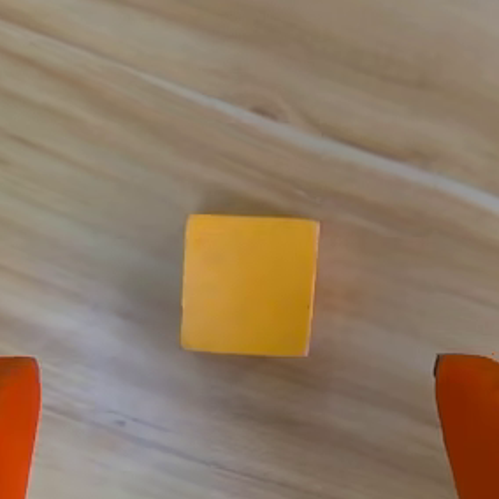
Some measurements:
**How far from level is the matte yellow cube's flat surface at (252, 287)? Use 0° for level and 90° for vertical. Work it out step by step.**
Normal (right, down, forward): (0.01, 0.06, -1.00)
Up: (0.02, 0.04, -1.00)
Result: 1°.

